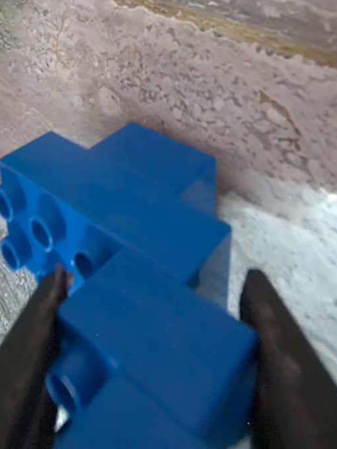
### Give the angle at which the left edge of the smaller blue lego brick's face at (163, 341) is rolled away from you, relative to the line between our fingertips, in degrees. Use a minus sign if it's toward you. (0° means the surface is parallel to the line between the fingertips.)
3

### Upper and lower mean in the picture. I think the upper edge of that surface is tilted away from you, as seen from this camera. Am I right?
yes

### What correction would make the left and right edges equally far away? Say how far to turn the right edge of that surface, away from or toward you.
turn it 2° away from me

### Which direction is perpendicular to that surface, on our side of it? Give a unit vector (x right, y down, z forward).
x=-0.02, y=-0.76, z=-0.65

